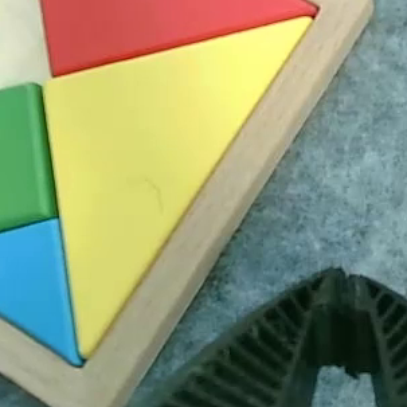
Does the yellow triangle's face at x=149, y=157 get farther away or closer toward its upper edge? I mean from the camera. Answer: Farther away.
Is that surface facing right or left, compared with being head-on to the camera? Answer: Left.
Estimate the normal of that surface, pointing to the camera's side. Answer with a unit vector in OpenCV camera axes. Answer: x=-0.30, y=-0.21, z=-0.93
